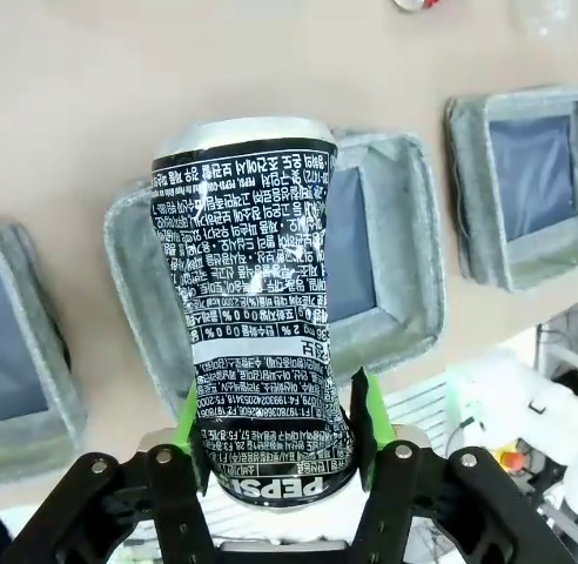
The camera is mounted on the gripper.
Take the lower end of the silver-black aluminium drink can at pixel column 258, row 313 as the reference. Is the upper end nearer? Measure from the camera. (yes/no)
yes
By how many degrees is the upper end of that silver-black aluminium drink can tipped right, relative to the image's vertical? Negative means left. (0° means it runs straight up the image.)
-7
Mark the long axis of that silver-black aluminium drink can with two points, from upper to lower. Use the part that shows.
column 232, row 118 and column 284, row 507
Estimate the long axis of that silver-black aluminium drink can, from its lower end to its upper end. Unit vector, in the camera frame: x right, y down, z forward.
[-0.12, -0.98, -0.14]
